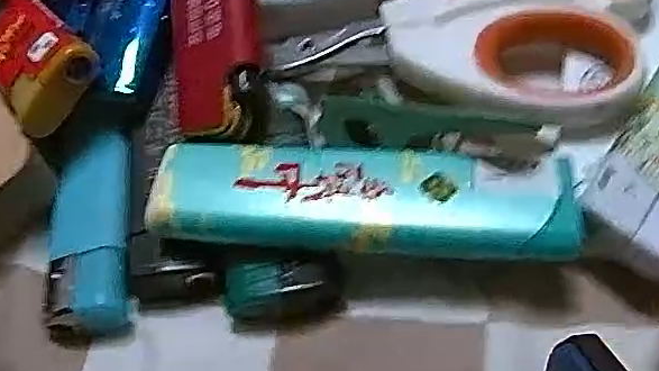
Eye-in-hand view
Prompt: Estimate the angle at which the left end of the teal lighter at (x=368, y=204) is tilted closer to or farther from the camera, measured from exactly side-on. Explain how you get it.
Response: Ends: left (x=148, y=185); right (x=586, y=220)
Axis, right to left (right, down, forward): (-0.98, -0.08, 0.17)
Result: farther by 7 deg

